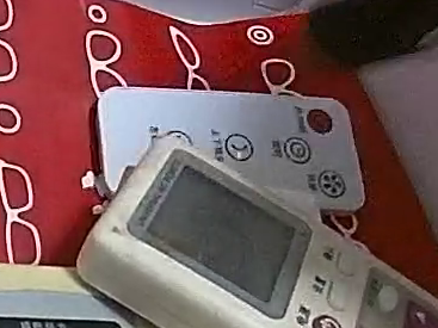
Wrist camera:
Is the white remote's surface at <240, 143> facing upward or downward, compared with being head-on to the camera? Up.
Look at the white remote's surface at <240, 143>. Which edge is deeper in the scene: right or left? Right.
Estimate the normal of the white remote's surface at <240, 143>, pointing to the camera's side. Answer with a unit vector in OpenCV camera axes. (0.36, -0.53, -0.77)
